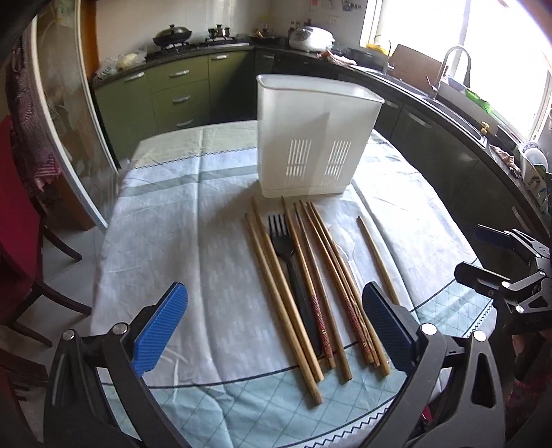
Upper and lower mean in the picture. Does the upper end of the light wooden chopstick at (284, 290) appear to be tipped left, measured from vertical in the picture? Yes.
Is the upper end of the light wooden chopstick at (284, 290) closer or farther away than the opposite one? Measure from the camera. Farther away.
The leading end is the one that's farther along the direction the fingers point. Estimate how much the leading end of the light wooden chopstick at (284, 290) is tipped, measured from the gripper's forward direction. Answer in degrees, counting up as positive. 39
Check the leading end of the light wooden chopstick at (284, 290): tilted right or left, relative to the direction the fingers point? Left.
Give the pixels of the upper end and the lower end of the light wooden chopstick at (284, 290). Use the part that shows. (250, 197) and (320, 381)
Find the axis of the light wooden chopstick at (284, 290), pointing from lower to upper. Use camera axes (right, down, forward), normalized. [-0.32, -0.76, 0.56]
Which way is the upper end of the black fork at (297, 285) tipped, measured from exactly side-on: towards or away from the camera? Away.
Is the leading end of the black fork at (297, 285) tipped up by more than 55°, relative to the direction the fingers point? No.
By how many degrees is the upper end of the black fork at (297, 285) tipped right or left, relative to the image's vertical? Left by 18°.
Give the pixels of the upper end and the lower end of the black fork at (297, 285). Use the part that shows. (273, 214) and (320, 355)
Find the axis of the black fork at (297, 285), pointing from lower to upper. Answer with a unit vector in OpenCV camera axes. [-0.26, -0.78, 0.57]
